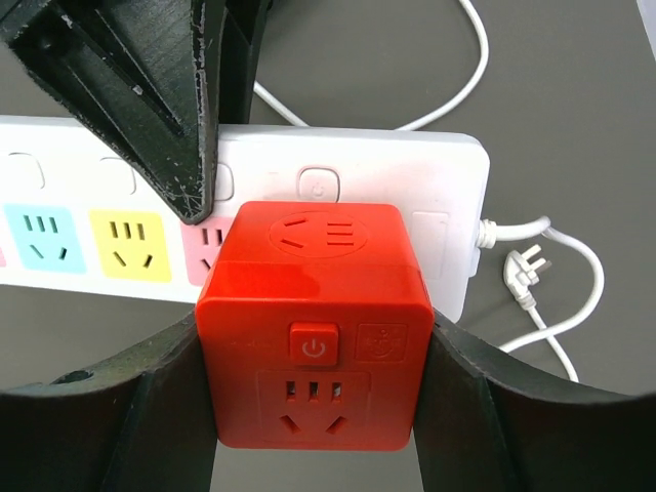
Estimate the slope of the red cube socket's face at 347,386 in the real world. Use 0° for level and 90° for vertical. 32°.
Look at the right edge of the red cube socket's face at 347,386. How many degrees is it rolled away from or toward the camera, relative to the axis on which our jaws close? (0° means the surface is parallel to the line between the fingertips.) 0°.
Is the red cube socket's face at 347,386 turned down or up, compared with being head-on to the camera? Down.
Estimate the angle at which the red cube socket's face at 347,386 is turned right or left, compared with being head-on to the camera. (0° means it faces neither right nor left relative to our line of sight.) Right by 4°.
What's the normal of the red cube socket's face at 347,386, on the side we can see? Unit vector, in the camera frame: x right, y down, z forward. (0.01, 0.42, -0.91)
